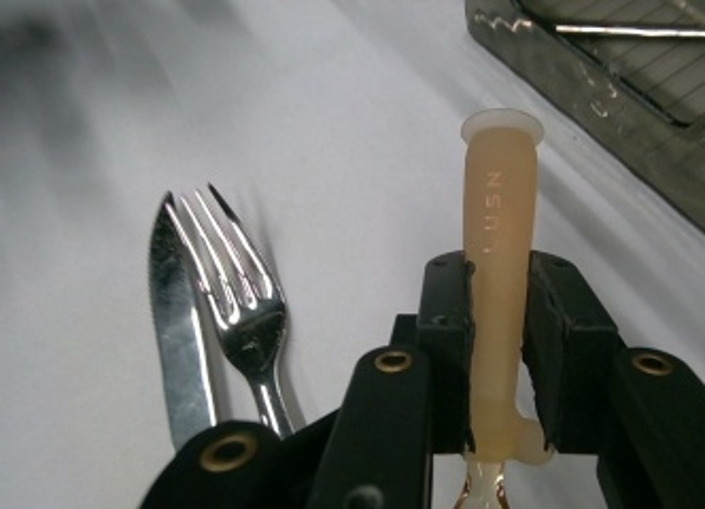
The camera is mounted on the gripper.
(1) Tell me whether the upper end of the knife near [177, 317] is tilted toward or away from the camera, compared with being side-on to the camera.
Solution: away from the camera
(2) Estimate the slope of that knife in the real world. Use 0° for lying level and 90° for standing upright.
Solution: 2 deg
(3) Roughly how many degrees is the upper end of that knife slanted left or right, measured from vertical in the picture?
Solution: 8 deg left
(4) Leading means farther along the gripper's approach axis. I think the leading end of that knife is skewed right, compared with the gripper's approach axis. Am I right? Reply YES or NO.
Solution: NO
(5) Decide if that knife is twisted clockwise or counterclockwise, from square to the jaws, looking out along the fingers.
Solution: counterclockwise
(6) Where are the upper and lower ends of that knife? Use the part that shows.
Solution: [160, 194] and [195, 443]
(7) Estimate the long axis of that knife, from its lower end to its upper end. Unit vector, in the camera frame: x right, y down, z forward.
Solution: [-0.30, -0.78, 0.55]
